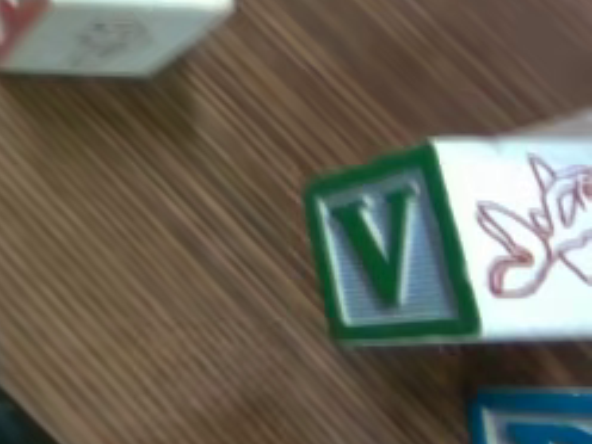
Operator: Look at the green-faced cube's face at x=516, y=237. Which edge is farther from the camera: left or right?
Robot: Right
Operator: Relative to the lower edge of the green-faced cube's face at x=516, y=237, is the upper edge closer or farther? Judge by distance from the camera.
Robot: Farther
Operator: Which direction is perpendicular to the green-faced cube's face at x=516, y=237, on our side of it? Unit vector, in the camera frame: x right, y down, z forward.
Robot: x=0.58, y=-0.19, z=-0.79
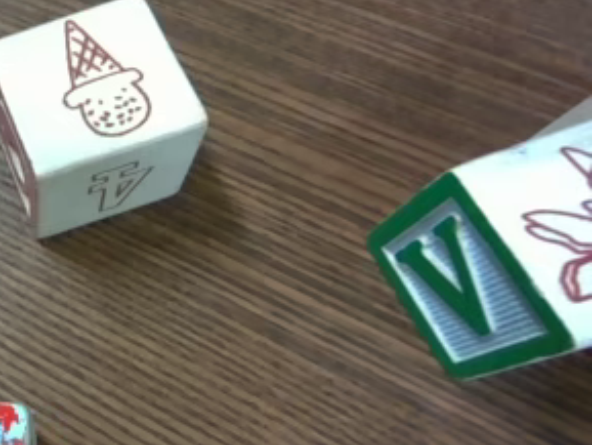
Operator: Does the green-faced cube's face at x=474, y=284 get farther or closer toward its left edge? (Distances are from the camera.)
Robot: Farther
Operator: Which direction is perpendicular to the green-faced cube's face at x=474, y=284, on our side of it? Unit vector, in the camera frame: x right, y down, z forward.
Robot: x=-0.83, y=0.32, z=-0.45
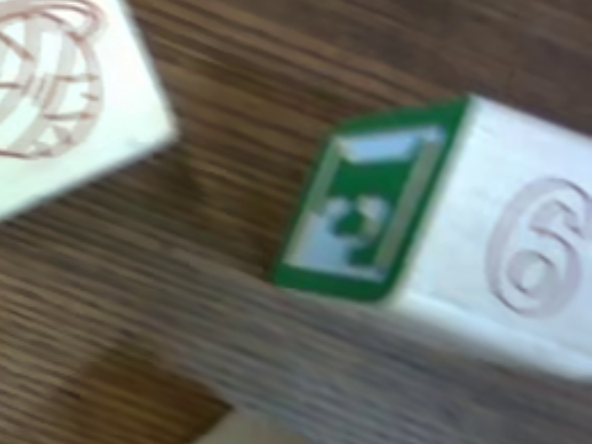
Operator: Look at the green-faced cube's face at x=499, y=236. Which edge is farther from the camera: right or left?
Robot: Right
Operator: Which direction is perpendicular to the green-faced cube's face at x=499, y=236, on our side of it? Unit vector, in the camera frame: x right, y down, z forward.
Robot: x=0.51, y=0.02, z=-0.86
